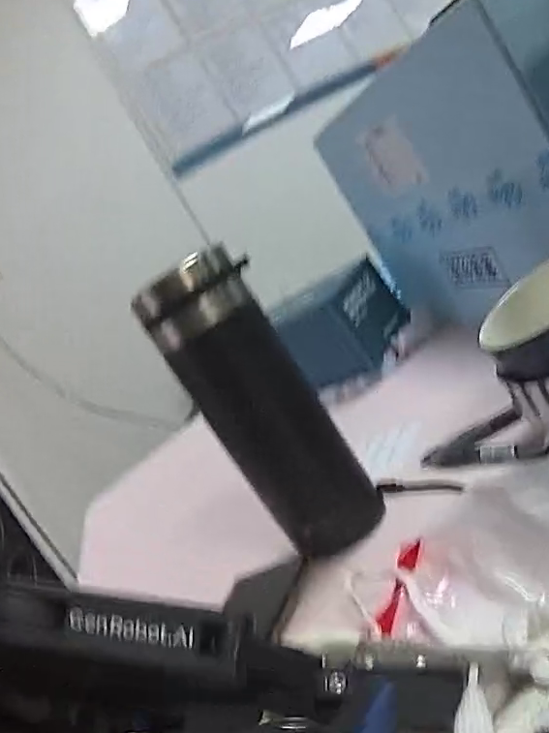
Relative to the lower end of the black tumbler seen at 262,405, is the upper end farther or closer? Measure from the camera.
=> closer
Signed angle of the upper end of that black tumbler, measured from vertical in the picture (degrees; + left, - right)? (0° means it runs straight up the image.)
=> 33
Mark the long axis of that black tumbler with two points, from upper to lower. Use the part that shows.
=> 175,266 and 353,543
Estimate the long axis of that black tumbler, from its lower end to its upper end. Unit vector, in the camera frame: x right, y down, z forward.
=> x=-0.53, y=-0.84, z=-0.11
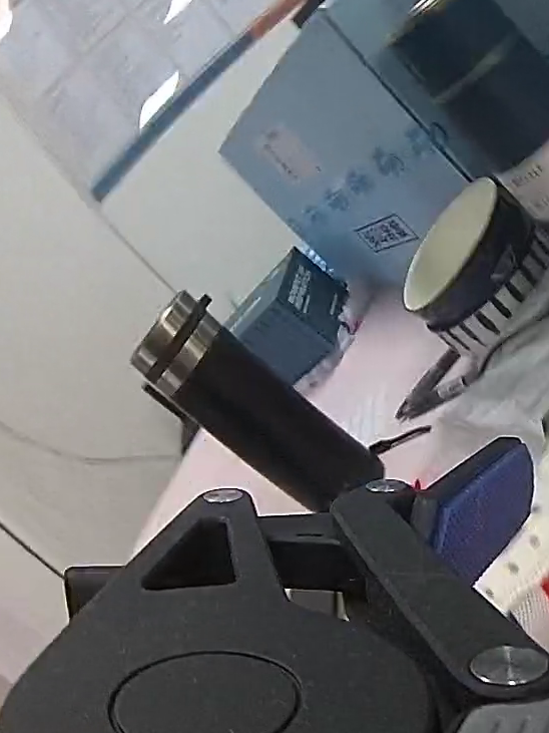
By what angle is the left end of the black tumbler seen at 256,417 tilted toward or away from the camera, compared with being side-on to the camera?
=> toward the camera by 10°
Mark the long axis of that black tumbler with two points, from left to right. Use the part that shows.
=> 151,327 and 368,499
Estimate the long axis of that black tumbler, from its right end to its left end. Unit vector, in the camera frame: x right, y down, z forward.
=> x=-0.78, y=-0.60, z=-0.16
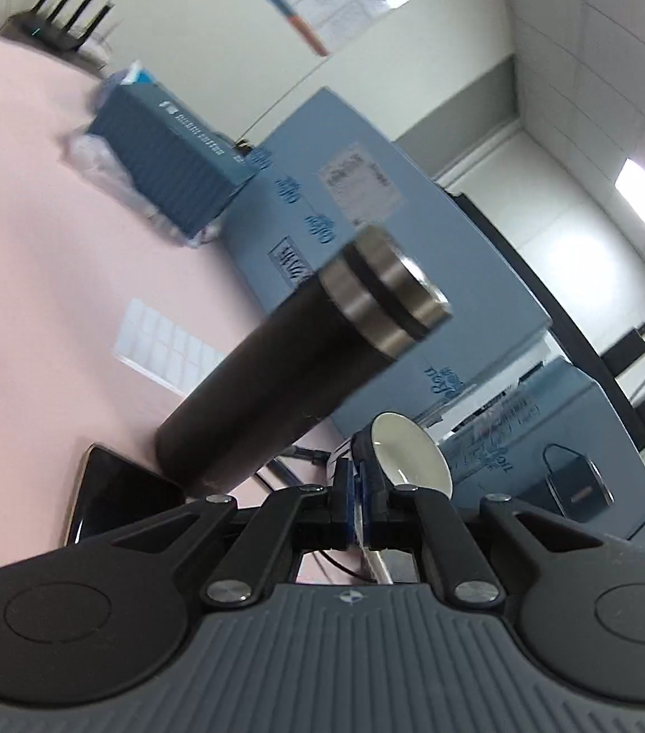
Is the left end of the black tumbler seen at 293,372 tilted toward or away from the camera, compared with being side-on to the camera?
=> away from the camera
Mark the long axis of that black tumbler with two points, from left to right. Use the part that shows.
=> 170,480 and 420,266
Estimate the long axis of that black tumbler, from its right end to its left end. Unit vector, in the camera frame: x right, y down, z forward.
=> x=-0.73, y=0.60, z=0.33
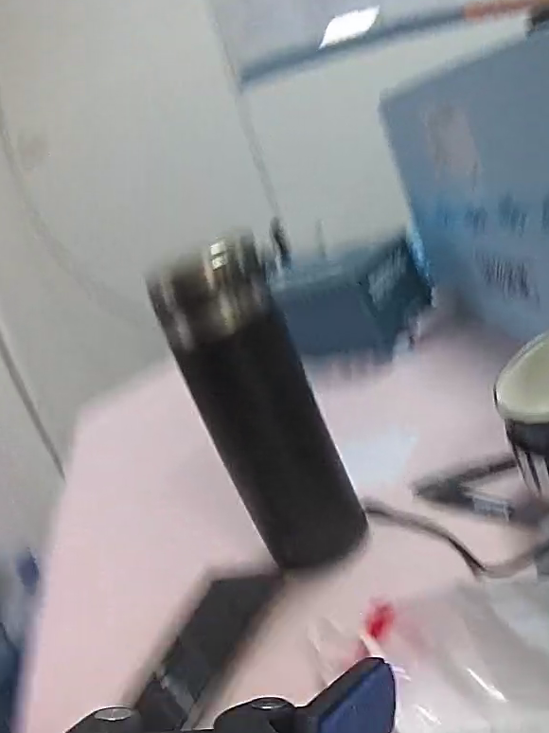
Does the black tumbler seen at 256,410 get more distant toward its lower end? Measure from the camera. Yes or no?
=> yes
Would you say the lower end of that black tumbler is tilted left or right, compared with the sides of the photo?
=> right
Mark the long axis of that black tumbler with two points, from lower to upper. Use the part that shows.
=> 330,563 and 190,254
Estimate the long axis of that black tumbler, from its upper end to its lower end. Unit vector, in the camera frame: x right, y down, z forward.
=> x=0.40, y=0.89, z=0.21
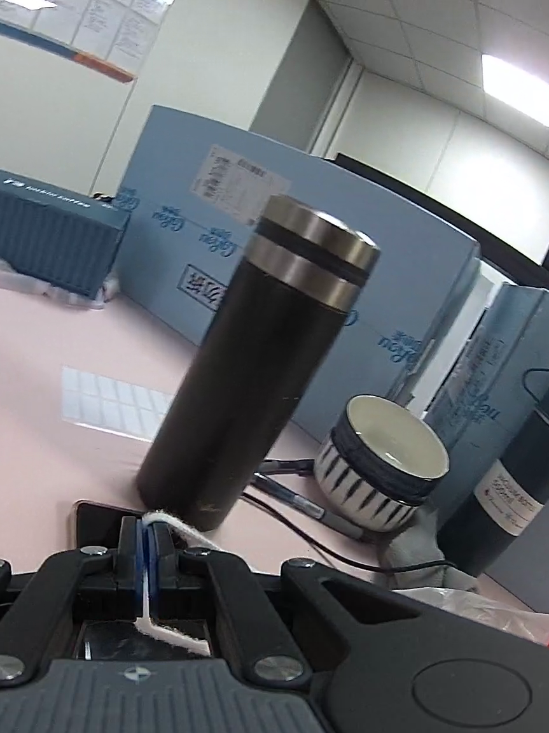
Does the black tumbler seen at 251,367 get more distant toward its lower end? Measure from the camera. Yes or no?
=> yes
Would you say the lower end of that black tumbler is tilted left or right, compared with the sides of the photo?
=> left
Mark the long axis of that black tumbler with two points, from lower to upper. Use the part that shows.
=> 170,519 and 324,213
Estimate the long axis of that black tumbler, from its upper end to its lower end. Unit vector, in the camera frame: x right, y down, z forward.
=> x=-0.45, y=0.85, z=0.25
